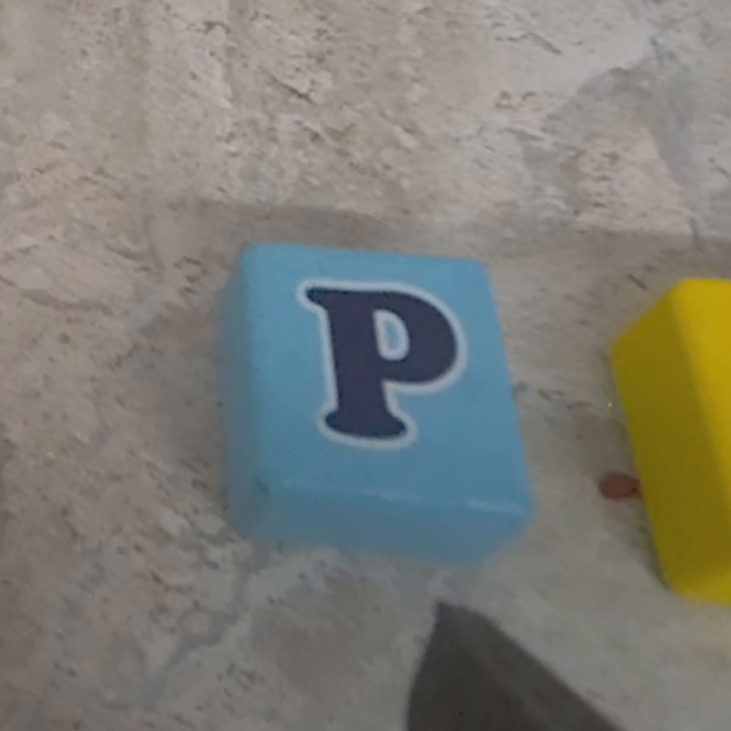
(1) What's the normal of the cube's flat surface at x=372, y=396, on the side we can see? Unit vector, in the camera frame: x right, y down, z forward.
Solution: (0.26, -0.34, -0.90)
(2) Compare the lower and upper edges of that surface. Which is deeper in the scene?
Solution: Upper.
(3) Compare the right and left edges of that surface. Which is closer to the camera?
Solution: Left.
